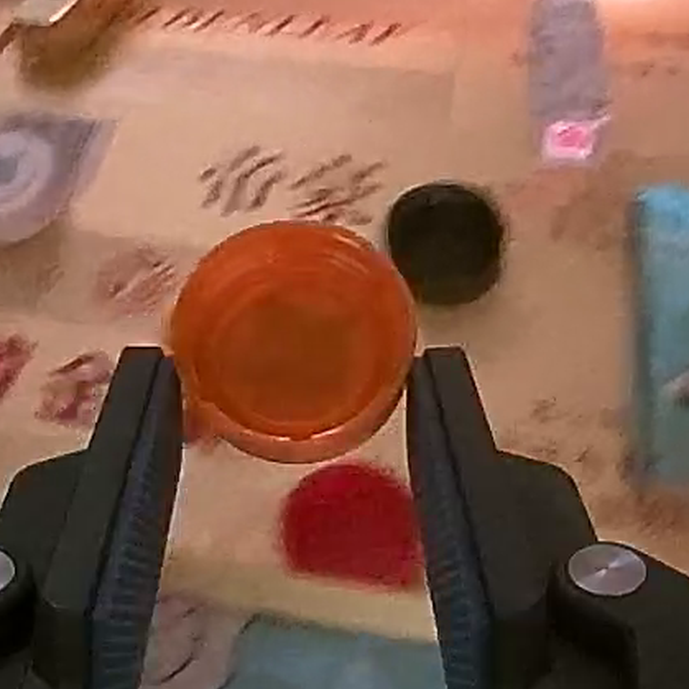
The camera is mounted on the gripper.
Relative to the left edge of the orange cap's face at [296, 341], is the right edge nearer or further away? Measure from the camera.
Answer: nearer
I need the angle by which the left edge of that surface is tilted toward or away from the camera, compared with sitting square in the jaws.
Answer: away by 9 deg
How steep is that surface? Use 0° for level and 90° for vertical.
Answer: 22 deg
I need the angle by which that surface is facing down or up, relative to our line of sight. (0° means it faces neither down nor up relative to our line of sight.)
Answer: up by 10 deg
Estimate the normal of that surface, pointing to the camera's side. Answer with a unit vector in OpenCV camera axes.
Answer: (-0.11, -0.18, -0.98)
